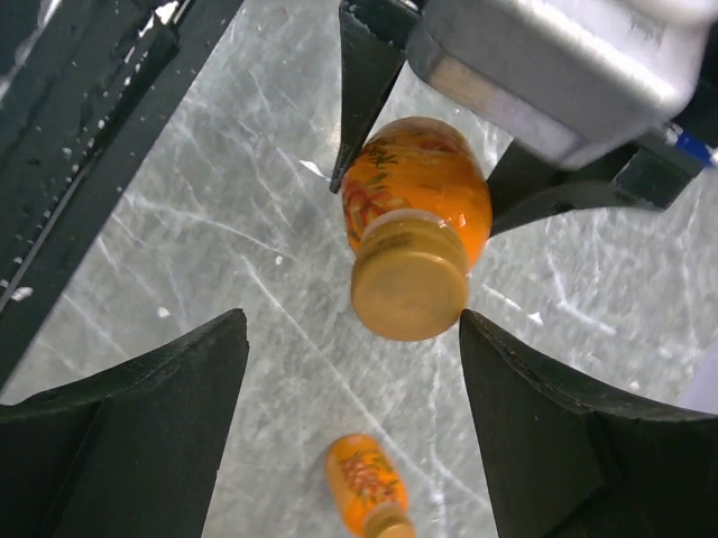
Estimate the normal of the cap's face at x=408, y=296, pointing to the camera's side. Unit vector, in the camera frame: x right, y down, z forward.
x=-0.05, y=0.53, z=-0.84
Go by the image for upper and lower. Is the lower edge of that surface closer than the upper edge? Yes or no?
no
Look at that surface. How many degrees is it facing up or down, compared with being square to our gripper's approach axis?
up by 18°
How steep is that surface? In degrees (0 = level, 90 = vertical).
29°
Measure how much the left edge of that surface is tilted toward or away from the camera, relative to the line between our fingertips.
away by 2°
